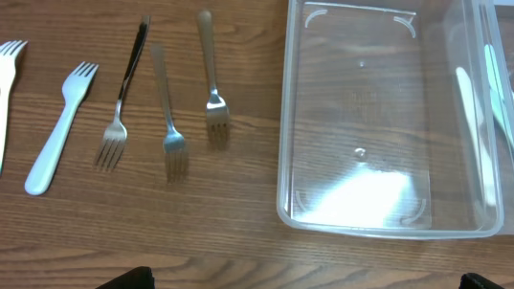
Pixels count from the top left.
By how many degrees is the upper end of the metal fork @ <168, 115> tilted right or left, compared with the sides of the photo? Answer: Left by 11 degrees
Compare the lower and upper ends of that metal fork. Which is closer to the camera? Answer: Lower
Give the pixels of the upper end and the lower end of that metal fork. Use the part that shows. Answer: <155, 44> and <180, 180>
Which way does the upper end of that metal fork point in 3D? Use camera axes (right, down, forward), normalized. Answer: [-0.23, -0.90, 0.36]
